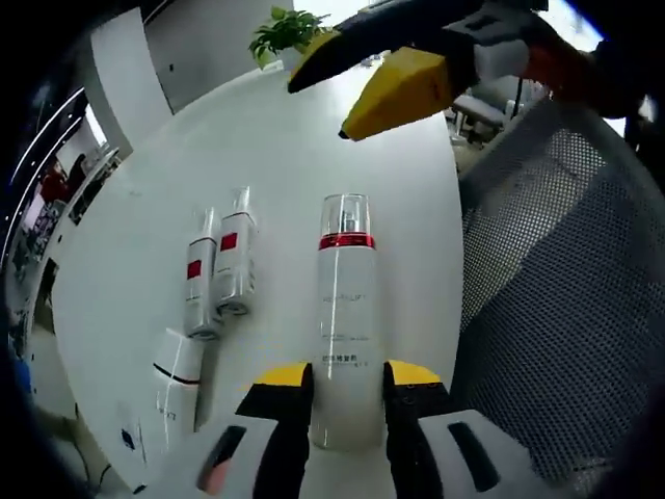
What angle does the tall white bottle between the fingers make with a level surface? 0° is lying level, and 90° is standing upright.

3°

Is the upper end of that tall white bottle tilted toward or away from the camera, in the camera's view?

Away from the camera

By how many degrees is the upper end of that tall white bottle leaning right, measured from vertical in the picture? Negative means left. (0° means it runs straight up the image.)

-1

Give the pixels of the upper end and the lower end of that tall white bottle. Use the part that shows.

(344, 194) and (350, 450)

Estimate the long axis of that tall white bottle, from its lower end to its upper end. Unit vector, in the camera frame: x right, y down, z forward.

x=0.01, y=-0.81, z=0.58

